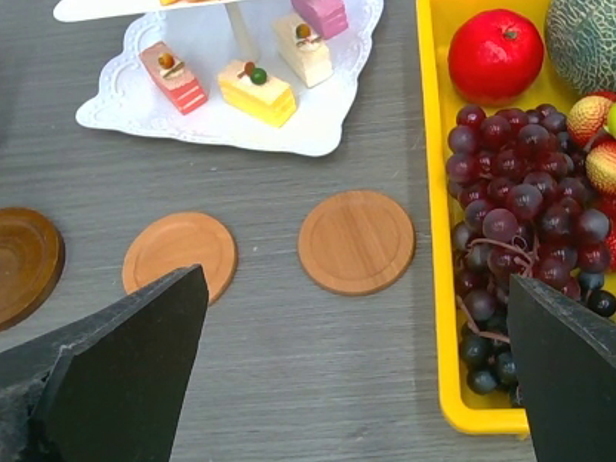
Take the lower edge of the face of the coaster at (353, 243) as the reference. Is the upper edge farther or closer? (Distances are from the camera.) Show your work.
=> Normal (right, down, forward): (-0.18, -0.49, -0.86)
Result: farther
